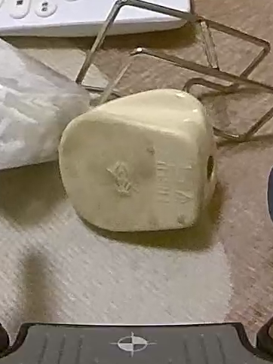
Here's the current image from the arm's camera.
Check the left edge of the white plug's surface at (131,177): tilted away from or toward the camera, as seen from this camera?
away from the camera
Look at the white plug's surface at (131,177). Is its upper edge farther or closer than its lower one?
closer
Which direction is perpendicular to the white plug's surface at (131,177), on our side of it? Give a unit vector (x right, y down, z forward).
[-0.35, 0.45, -0.82]
